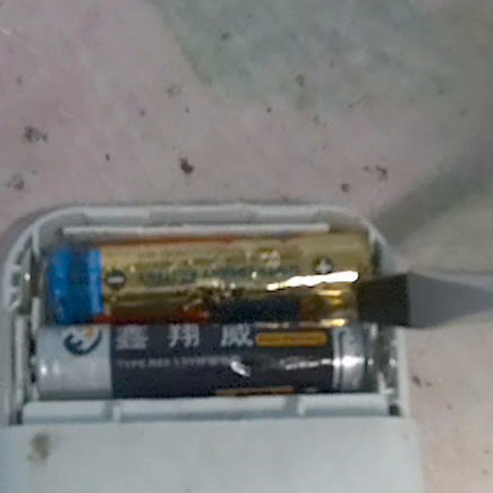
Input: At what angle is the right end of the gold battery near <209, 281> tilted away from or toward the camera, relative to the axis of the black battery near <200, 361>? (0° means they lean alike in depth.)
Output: 2° away
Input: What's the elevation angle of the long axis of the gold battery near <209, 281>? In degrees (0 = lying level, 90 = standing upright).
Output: 0°
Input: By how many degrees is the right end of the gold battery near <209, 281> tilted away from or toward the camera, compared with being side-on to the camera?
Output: 4° away
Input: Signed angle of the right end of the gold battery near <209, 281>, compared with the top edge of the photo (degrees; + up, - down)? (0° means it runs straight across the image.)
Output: 1
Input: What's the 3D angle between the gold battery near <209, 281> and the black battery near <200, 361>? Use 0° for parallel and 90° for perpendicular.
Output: 2°
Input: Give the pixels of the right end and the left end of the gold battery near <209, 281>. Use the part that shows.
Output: <373, 279> and <44, 283>
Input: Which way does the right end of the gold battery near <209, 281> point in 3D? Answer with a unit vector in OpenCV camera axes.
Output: [0.99, 0.00, 0.11]
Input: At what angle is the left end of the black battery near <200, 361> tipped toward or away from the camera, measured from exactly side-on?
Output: 1° toward
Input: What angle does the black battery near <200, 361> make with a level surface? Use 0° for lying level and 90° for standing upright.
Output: 2°
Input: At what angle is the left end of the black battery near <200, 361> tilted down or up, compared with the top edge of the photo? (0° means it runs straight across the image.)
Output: 2° down
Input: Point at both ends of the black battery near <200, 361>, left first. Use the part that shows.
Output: <33, 367> and <366, 355>
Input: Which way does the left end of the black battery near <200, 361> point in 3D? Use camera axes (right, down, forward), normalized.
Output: [-1.00, 0.02, -0.08]
